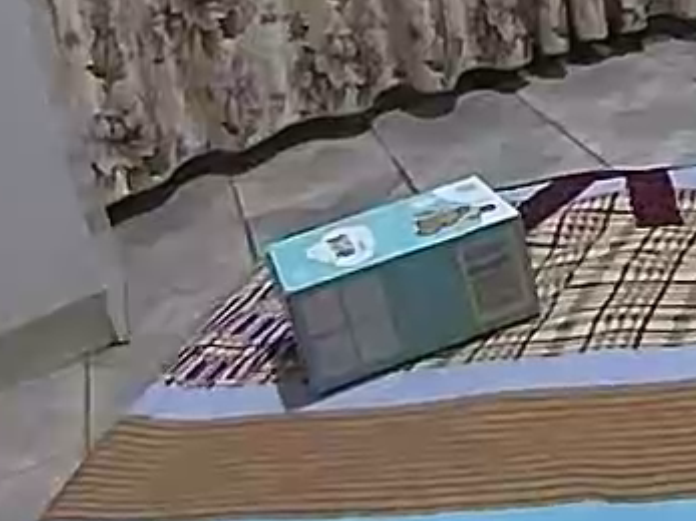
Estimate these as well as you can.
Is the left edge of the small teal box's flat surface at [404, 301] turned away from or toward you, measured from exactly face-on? toward me
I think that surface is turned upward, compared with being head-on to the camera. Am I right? no
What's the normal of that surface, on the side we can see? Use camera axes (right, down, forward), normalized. [0.16, 0.22, -0.96]
